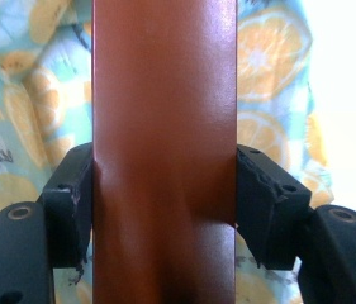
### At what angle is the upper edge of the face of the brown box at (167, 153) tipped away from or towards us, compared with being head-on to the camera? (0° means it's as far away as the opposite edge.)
towards us by 1 deg

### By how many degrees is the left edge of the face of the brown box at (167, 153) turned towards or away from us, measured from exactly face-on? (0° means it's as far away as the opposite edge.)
towards us by 8 deg

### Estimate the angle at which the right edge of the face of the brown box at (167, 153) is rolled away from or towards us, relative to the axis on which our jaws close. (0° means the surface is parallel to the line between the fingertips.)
away from us by 1 deg

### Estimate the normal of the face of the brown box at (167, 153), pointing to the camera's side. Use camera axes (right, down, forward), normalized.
x=0.17, y=0.01, z=-0.99

